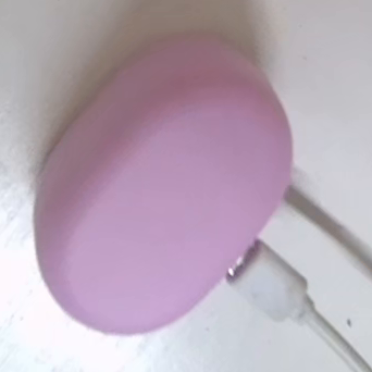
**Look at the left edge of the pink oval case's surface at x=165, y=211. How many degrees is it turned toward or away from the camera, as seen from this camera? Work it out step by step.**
Normal (right, down, forward): [0.25, 0.44, -0.86]
Result: 15 degrees toward

